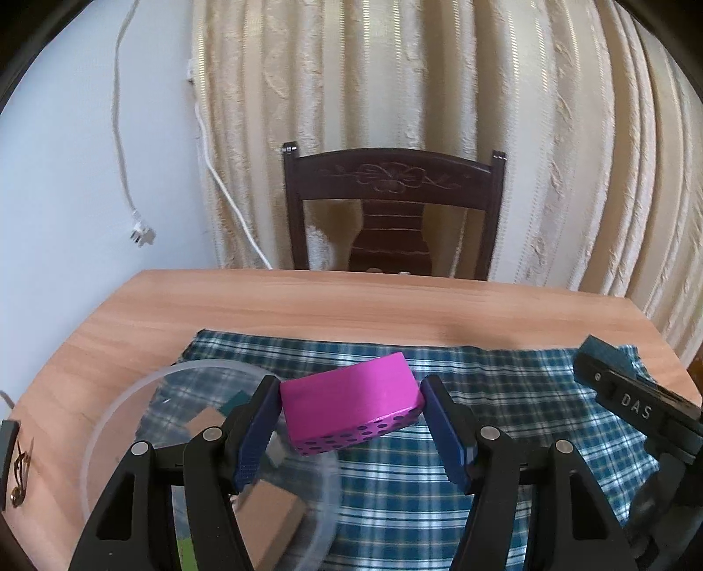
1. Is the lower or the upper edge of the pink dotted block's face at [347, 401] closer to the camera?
lower
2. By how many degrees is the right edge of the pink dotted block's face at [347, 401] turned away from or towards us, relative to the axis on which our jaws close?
3 deg towards
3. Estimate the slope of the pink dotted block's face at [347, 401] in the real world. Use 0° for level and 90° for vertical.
12 deg
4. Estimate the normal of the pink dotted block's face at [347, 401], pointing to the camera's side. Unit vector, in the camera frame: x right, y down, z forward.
[-0.03, -0.76, -0.65]
